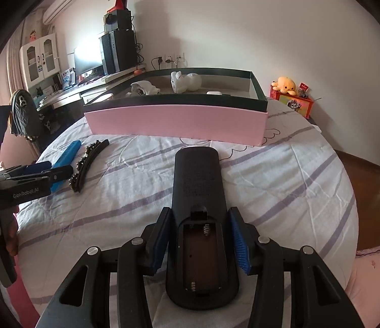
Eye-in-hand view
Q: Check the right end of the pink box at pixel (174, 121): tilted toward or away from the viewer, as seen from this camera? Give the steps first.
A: Ends: right (265, 132); left (84, 122)
Axis, left to right (right, down, forward): x=0.96, y=0.14, z=-0.23
Result: Toward
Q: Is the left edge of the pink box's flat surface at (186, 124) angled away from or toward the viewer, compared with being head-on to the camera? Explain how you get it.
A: Normal (right, down, forward): x=-0.26, y=0.65, z=-0.72
Result: Away
